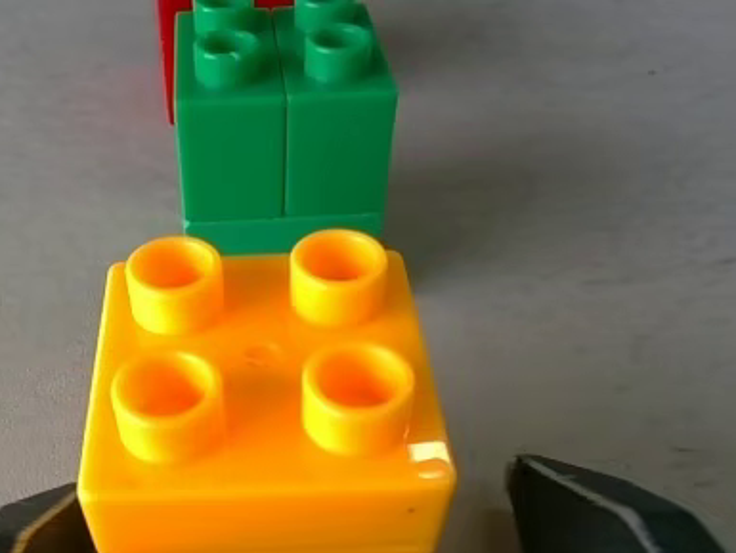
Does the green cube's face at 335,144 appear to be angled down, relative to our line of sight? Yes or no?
yes

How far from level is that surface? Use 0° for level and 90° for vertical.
85°

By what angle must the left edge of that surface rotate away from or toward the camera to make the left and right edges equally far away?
turn it away from the camera by 8°

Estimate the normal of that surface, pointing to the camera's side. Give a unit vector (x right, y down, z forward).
x=0.15, y=0.59, z=-0.79

